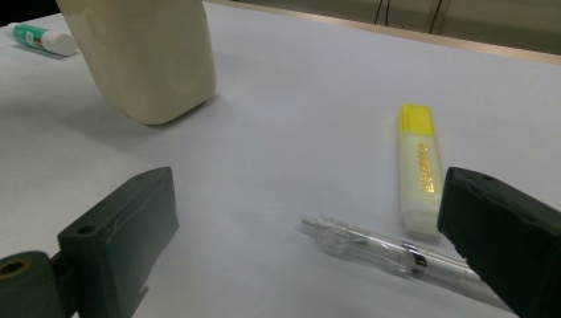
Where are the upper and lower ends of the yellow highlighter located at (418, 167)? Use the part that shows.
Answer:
(415, 102) and (420, 234)
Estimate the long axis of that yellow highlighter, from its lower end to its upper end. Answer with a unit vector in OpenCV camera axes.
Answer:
x=0.31, y=-0.65, z=0.70
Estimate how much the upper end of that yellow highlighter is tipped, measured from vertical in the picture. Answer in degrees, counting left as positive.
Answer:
2
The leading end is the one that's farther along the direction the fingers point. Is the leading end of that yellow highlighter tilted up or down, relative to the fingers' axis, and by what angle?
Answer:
25 degrees up
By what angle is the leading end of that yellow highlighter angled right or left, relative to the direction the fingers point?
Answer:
20 degrees right
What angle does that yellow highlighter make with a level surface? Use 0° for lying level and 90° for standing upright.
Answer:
1 degree
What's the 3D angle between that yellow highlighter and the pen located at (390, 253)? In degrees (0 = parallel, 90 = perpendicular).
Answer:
83 degrees
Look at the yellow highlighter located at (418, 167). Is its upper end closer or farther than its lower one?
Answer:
farther
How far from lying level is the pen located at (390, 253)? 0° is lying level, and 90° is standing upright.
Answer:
3 degrees
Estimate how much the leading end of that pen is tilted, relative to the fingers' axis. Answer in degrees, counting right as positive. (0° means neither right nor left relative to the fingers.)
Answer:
-65
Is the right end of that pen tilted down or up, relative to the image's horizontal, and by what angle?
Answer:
19 degrees down
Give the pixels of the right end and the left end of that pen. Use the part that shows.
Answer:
(510, 294) and (299, 222)
